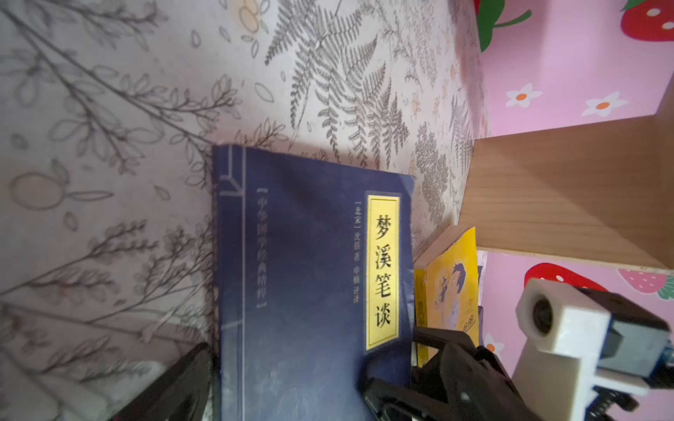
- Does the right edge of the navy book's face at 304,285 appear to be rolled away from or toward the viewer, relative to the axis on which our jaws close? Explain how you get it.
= Normal (right, down, forward): x=0.67, y=0.01, z=-0.74
Line between the fingertips: x=1.00, y=0.00, z=0.05
Result: Away.
